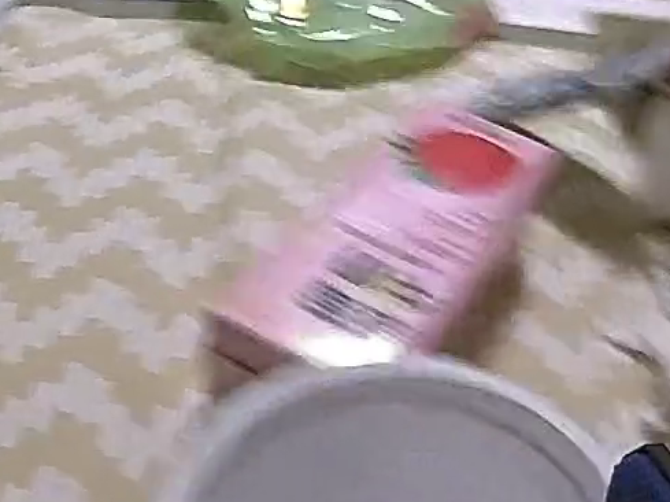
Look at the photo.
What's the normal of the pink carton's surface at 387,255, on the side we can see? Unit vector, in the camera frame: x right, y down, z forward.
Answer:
x=0.12, y=-0.71, z=-0.70
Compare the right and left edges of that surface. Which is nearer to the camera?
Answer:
left
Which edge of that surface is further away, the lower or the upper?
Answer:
upper
